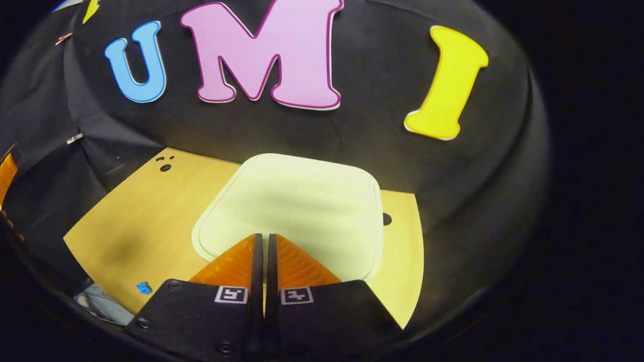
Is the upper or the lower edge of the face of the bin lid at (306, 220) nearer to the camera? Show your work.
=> Normal (right, down, forward): [0.15, -0.75, -0.64]
Result: The lower edge
